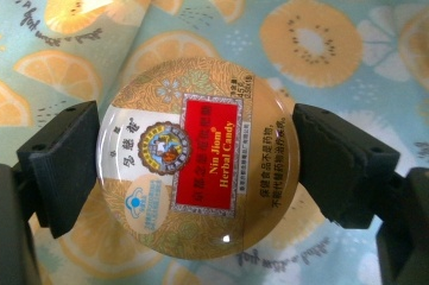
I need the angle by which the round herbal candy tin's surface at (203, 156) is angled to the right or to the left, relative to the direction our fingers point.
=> 3 deg left
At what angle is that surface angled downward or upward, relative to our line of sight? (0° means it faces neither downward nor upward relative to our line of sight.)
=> 2 deg up
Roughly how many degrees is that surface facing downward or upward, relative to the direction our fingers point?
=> 23 deg up
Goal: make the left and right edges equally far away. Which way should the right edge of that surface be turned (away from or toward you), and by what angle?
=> turn it 3 deg toward me
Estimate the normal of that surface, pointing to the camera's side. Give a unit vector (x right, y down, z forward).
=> [0.09, -0.09, -0.99]
